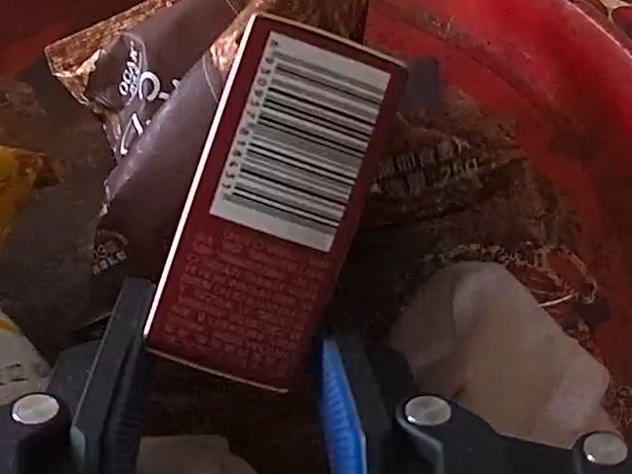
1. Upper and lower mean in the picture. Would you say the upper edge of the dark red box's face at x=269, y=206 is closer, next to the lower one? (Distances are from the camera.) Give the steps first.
Normal (right, down, forward): (0.14, 0.23, -0.96)
Result: Yep.
